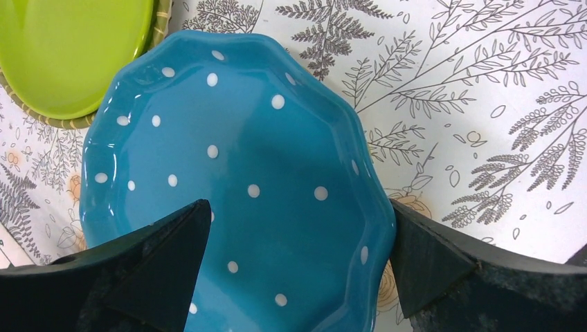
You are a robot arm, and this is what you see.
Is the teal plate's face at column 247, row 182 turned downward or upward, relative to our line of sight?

down

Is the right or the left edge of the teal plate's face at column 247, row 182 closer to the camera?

right

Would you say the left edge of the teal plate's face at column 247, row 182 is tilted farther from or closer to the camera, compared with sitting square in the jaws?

farther

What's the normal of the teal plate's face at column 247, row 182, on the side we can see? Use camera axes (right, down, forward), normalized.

(-0.32, 0.09, -0.94)

